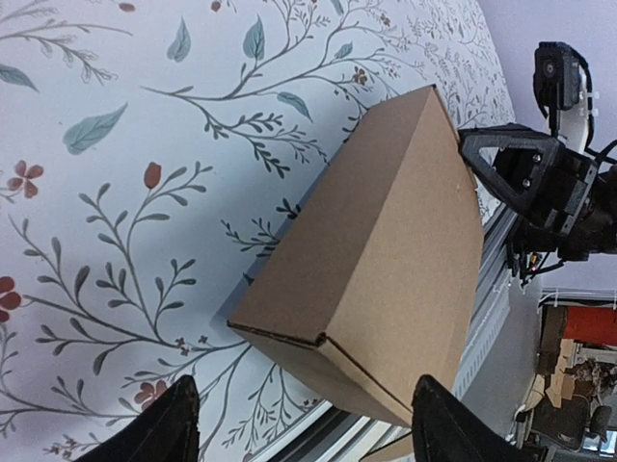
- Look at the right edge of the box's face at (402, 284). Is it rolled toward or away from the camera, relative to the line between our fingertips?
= away from the camera
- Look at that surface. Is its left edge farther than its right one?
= no
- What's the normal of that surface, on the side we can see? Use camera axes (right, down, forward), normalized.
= [0.71, -0.10, -0.70]
